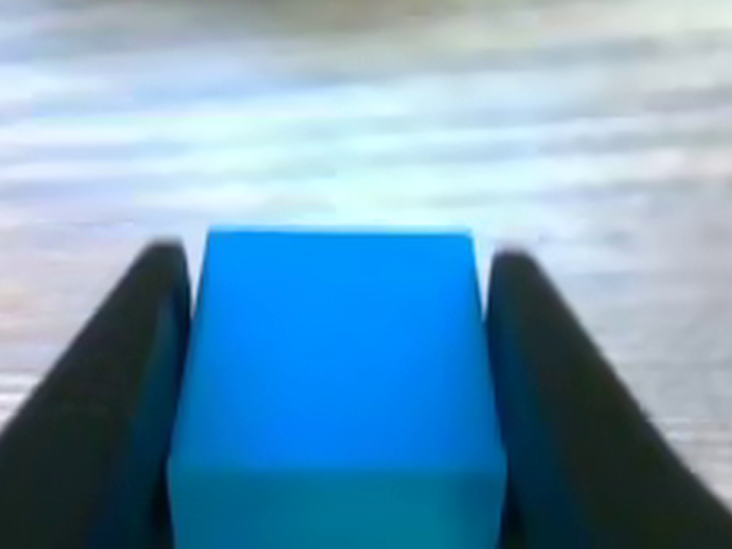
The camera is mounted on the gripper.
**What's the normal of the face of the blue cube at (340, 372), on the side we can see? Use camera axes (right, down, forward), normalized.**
[0.03, -0.68, -0.73]

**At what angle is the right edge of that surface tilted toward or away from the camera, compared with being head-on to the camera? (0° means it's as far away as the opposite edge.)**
1° away from the camera.

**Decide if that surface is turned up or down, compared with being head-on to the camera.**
Up.

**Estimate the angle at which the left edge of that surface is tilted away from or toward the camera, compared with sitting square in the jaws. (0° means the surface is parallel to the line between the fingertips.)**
0°.

